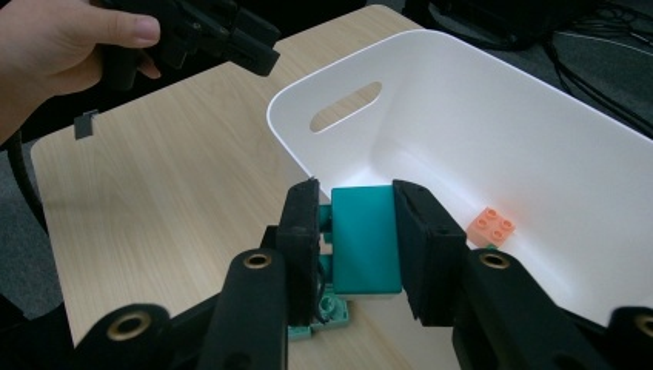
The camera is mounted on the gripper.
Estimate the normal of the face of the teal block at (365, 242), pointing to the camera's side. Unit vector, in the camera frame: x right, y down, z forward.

[-0.01, -0.39, -0.92]

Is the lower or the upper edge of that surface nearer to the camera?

The lower edge.

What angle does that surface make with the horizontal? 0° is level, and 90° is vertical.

13°.

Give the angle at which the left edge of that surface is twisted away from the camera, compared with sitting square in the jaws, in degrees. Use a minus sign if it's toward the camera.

1

